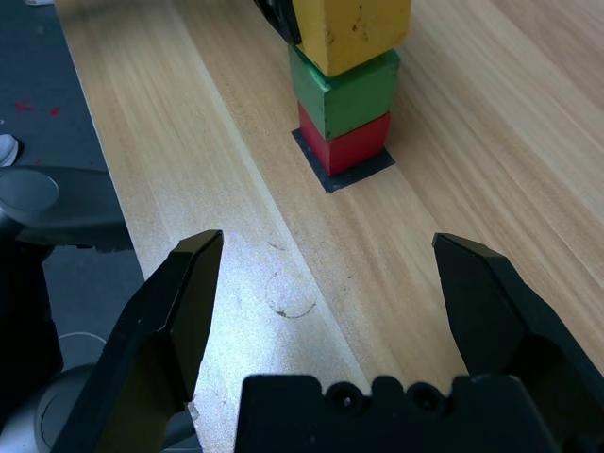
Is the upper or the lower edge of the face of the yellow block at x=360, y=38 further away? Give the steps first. Normal (right, down, forward): (0.50, 0.68, -0.54)
Result: The lower edge.
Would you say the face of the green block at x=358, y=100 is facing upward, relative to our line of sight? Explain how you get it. Normal (right, down, forward): (0.43, 0.81, -0.40)
Result: No.
